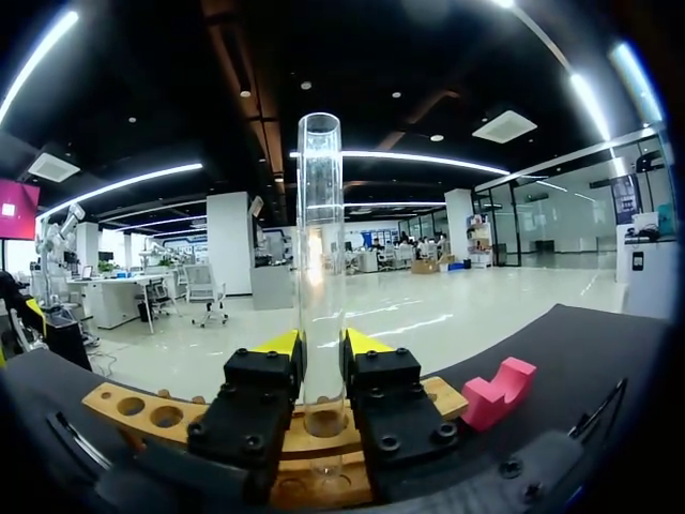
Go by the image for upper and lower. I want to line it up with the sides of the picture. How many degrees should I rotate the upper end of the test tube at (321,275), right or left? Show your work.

Ends: upper (318,112); lower (327,436)
Result: Turn it right by 1°

